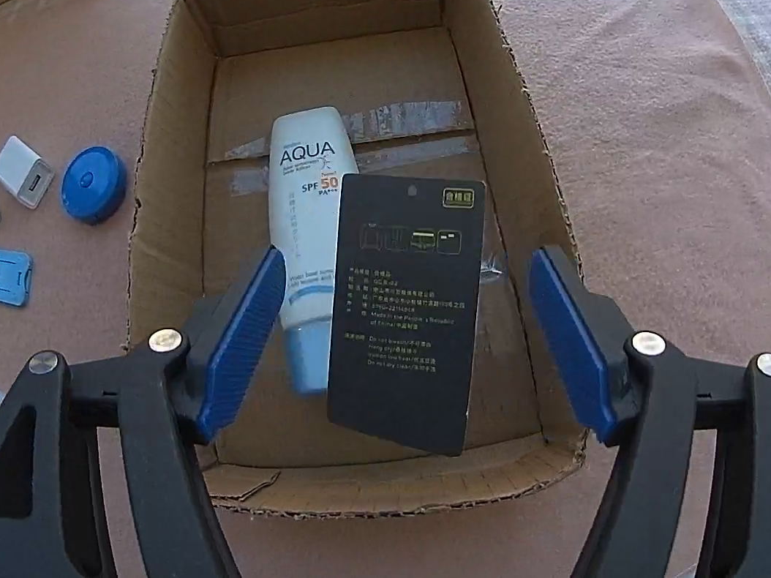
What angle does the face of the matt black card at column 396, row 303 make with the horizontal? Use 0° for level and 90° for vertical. 23°
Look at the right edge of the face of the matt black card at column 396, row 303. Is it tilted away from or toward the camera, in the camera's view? Toward the camera
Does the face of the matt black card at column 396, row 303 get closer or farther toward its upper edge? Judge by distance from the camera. Closer
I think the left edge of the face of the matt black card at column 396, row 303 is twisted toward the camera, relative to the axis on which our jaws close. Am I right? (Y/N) N
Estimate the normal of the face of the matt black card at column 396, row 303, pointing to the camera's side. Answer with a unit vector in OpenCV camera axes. [-0.29, 0.16, -0.94]
